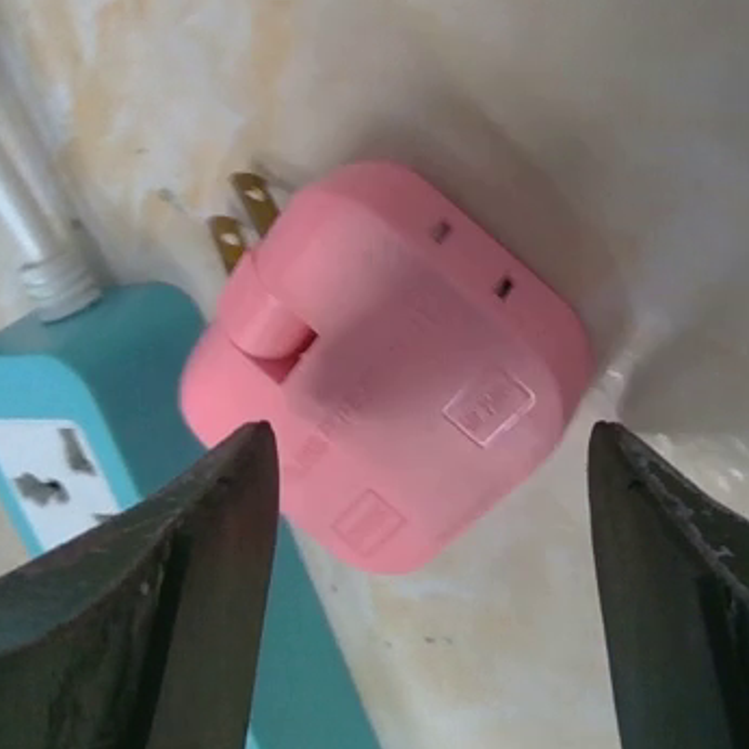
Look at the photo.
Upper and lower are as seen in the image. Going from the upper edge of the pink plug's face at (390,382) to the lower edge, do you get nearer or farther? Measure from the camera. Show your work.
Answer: Normal (right, down, forward): x=-0.49, y=0.48, z=-0.73
Result: farther
